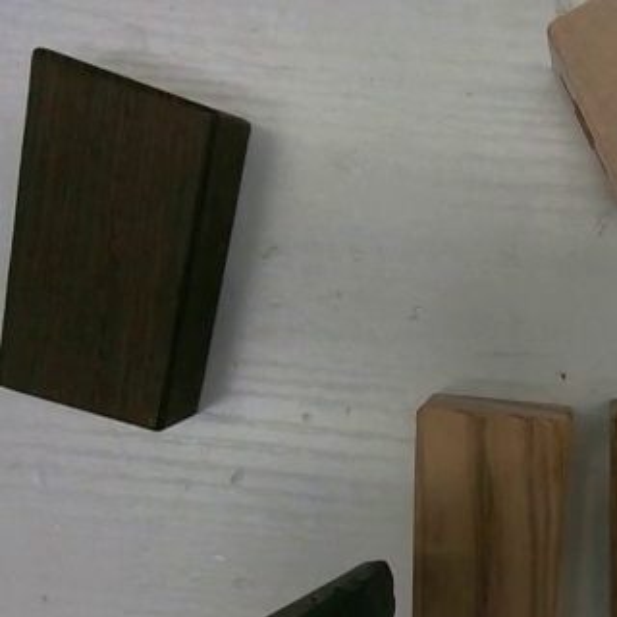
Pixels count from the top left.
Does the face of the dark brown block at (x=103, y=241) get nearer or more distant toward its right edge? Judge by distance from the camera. Nearer.
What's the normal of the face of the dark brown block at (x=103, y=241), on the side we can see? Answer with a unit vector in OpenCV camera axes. x=-0.29, y=0.10, z=-0.95
